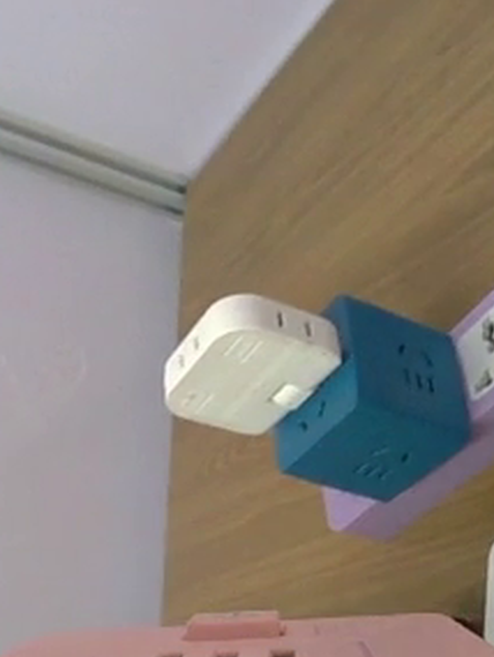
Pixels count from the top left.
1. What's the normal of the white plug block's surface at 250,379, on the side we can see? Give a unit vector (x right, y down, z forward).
(0.06, 0.77, -0.63)
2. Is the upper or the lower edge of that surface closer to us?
Upper.
